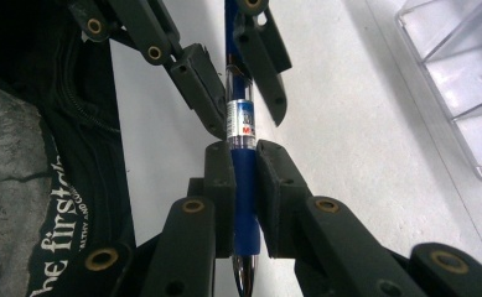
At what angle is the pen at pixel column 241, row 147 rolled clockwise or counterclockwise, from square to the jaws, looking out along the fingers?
4° CCW
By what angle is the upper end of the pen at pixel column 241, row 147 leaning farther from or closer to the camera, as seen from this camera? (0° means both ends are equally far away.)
14° farther
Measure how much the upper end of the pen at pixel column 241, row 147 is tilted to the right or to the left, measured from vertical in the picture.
4° left
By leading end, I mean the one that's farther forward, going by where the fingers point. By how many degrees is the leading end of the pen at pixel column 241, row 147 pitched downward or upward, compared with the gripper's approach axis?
61° up
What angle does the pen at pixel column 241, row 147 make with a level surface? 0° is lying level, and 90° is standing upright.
3°
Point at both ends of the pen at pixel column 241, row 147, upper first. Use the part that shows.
column 230, row 0 and column 252, row 295
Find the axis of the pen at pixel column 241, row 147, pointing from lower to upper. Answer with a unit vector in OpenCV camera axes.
(-0.07, -0.98, 0.18)
